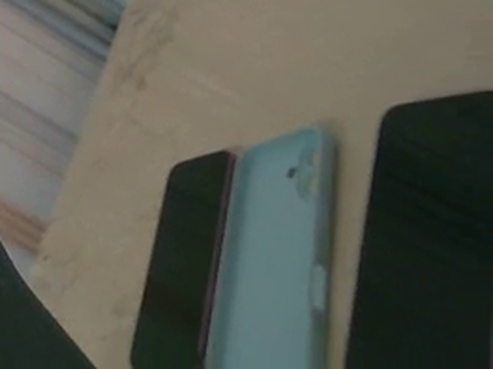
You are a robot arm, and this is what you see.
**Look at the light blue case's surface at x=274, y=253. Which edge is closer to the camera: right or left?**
right

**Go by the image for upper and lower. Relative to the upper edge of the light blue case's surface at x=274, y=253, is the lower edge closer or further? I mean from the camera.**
closer

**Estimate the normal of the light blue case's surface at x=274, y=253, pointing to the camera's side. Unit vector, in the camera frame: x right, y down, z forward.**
x=-0.73, y=-0.42, z=-0.55

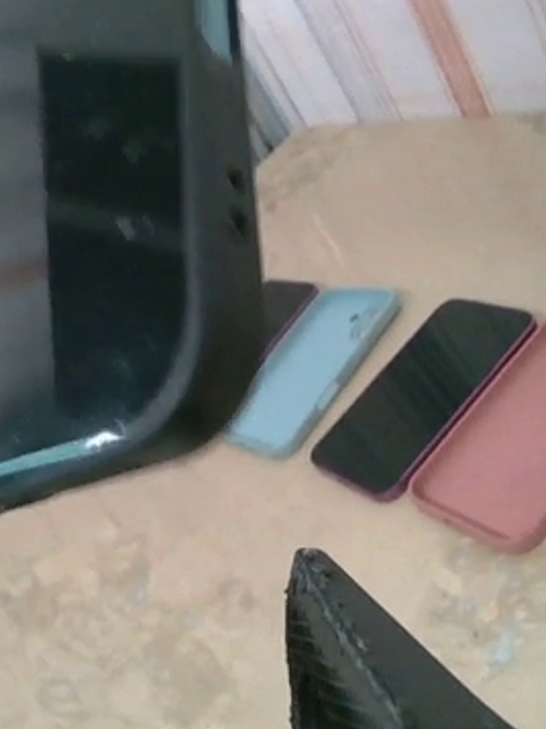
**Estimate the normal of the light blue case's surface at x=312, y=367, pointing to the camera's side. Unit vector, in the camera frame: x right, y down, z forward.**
x=-0.48, y=-0.68, z=-0.55

